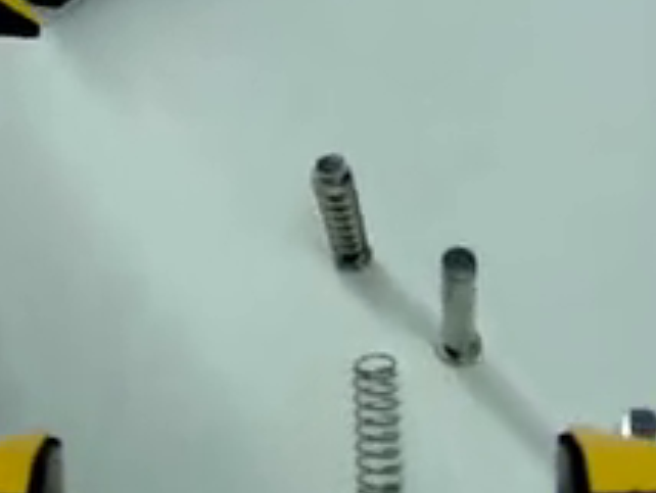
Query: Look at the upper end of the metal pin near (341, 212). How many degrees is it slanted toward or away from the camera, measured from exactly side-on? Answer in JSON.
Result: {"direction": "toward", "degrees": 51}
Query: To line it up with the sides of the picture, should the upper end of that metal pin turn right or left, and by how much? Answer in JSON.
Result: {"turn": "right", "degrees": 14}
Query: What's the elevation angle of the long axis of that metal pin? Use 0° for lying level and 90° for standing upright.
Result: 90 degrees
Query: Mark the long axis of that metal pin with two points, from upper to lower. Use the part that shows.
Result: (326, 154) and (355, 269)
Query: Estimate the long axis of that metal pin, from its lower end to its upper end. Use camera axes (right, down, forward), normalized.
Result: [-0.17, -0.57, -0.80]
